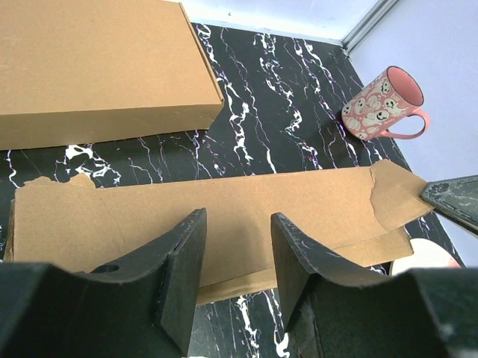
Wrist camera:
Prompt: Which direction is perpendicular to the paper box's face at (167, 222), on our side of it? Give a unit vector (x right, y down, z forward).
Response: (0.36, -0.48, -0.80)

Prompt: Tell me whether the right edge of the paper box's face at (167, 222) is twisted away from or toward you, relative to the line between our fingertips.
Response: away from me

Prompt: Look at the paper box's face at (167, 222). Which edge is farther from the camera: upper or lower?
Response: the upper edge

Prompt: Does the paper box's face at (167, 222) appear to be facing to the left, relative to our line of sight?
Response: no

